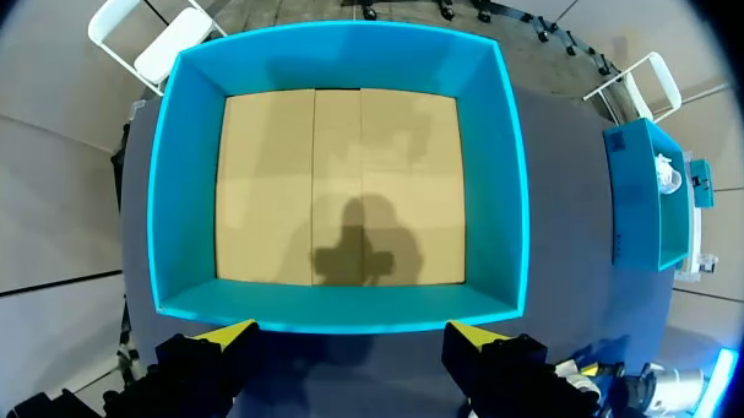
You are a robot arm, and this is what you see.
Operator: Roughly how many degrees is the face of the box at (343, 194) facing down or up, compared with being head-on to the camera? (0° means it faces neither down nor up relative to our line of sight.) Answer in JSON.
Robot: {"direction": "up", "degrees": 7}
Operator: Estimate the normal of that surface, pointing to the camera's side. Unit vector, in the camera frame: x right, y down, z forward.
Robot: [0.08, -0.07, -0.99]
